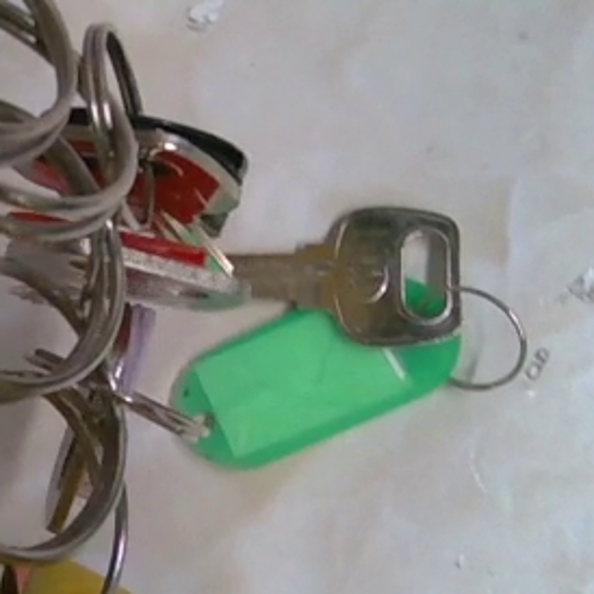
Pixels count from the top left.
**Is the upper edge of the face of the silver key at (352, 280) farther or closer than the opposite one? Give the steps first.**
Normal (right, down, forward): x=-0.05, y=-0.25, z=-0.97
Result: Farther

